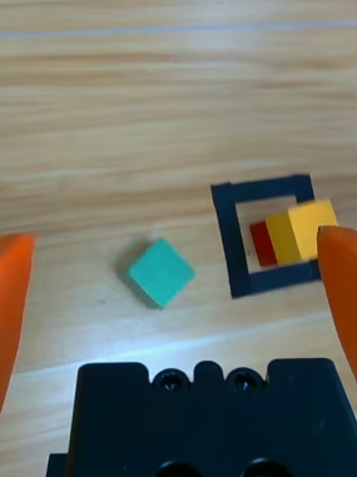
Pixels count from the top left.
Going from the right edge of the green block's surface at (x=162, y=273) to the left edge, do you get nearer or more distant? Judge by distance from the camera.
nearer

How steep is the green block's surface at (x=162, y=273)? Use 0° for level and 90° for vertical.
1 degree

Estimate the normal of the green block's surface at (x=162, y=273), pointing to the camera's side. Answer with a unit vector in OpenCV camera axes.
(0.29, -0.15, -0.94)

